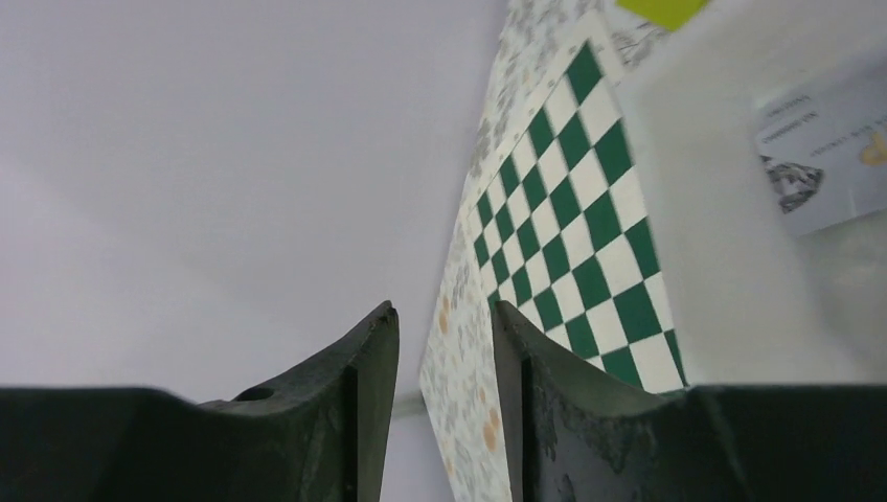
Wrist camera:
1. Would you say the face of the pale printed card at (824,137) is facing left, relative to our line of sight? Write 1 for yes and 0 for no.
1
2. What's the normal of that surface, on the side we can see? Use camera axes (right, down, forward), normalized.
(-0.93, 0.10, -0.34)
